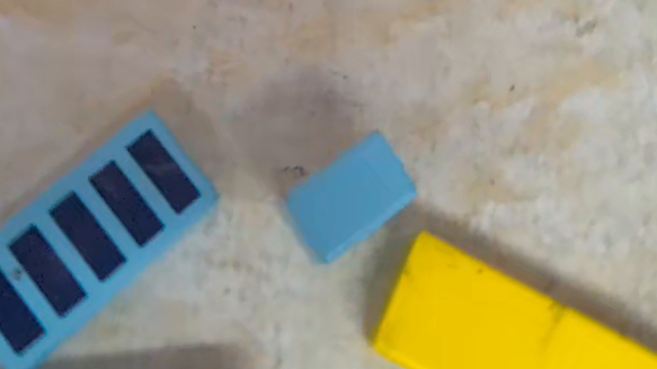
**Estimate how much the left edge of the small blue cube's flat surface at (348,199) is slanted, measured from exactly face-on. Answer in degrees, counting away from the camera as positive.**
-7

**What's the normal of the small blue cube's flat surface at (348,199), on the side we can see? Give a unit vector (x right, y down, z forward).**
[0.09, -0.07, -0.99]

